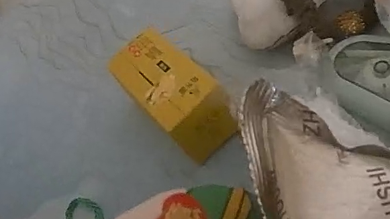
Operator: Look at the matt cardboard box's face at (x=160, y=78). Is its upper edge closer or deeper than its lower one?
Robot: Deeper.
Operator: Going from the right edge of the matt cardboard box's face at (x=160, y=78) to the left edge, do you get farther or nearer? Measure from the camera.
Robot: Farther.
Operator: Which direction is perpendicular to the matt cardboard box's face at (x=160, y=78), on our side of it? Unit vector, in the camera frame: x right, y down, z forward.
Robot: (-0.44, -0.55, -0.71)
